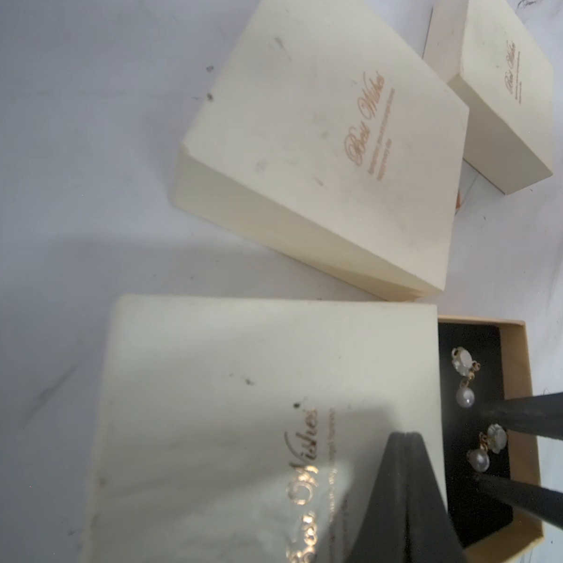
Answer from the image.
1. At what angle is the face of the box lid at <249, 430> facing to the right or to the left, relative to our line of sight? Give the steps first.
Normal (right, down, forward): (0.27, -0.18, -0.95)
Result: To the right by 12°
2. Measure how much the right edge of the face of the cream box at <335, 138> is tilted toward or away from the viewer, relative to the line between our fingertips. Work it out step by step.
Normal (right, down, forward): (0.29, -0.17, -0.94)
Line between the fingertips: (0.93, 0.00, -0.37)
Result: Away from the viewer by 38°
